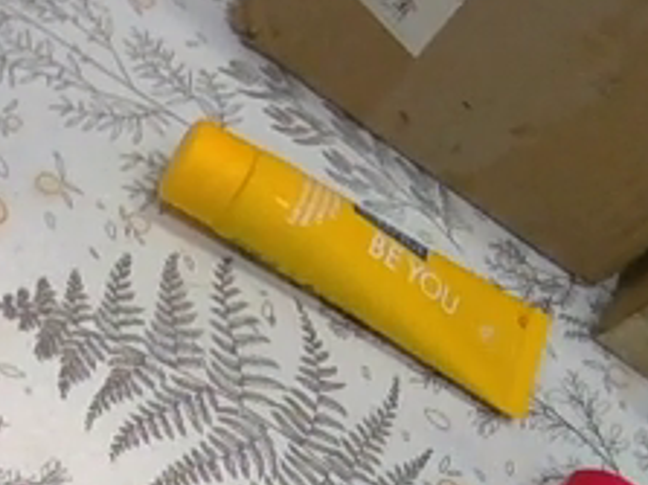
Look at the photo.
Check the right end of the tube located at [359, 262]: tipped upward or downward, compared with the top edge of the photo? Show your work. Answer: Ends: right [551, 382]; left [177, 150]
Result: Down
